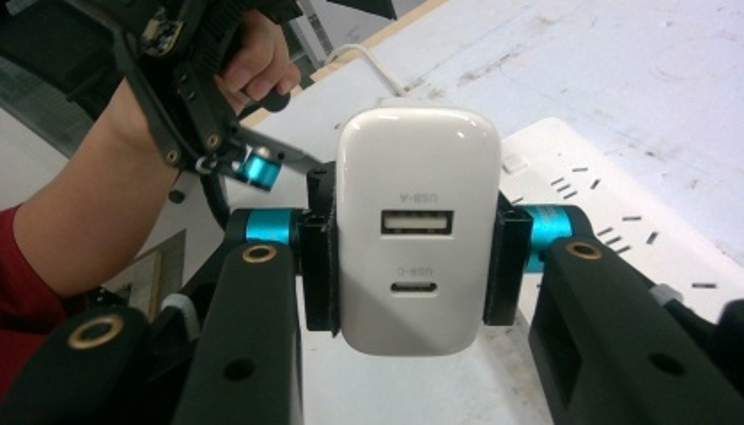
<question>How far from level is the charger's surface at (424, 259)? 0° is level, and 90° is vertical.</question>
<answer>62°</answer>
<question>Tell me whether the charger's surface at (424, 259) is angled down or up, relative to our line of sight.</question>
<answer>down</answer>
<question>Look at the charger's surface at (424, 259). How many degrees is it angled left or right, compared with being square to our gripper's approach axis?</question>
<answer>2° left</answer>
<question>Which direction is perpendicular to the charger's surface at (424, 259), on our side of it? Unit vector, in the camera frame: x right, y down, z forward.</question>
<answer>(-0.01, 0.29, -0.96)</answer>
